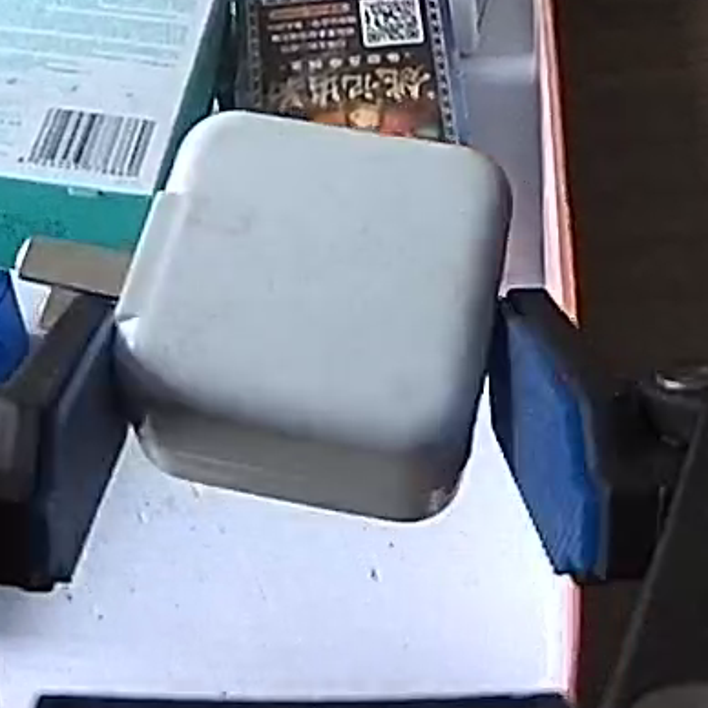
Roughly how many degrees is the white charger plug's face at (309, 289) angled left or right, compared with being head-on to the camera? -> 1 degree left.
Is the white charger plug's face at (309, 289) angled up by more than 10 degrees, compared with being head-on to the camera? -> Yes.
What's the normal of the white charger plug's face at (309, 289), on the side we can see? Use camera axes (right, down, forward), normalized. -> (0.01, -0.47, -0.88)
